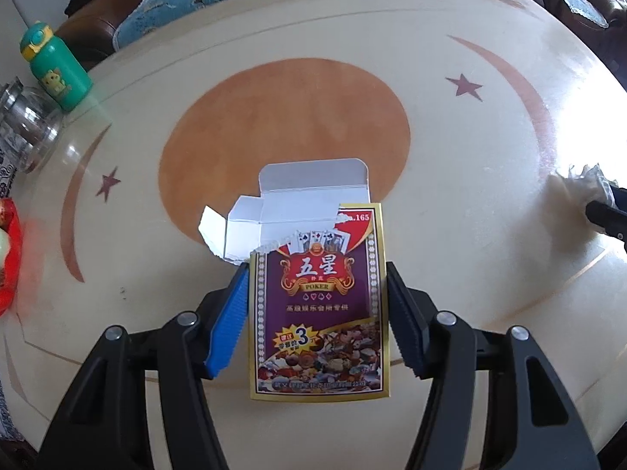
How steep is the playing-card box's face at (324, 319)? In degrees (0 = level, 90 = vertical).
4°
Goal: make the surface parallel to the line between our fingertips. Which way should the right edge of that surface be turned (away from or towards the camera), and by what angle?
turn it away from the camera by 4°
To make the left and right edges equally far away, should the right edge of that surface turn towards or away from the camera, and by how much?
turn it away from the camera by 2°
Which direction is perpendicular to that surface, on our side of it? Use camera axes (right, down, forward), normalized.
x=-0.07, y=-0.27, z=-0.96
